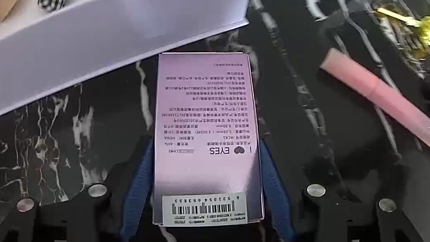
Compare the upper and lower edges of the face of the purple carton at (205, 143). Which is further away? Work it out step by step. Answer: Normal (right, down, forward): (0.08, -0.32, -0.95)
Result: Upper
